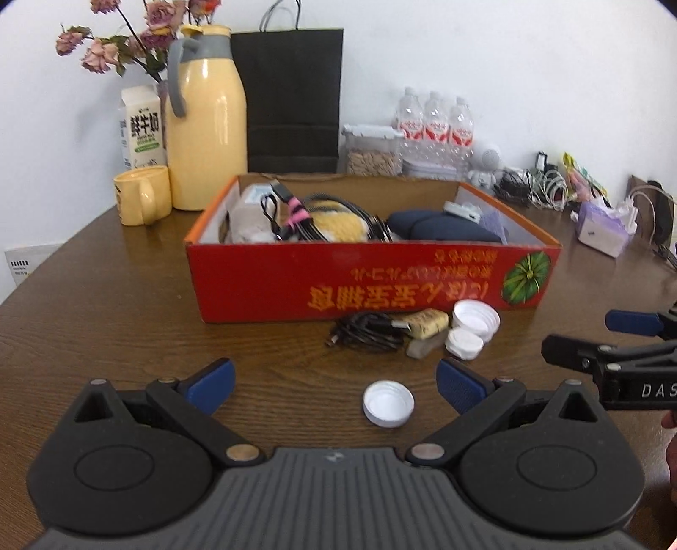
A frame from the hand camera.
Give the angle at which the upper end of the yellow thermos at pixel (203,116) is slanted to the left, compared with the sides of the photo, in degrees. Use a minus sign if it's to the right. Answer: 1
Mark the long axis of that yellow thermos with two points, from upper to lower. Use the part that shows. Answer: (205,24) and (209,209)
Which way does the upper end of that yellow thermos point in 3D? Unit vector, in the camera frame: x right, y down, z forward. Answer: [0.03, -0.89, -0.45]
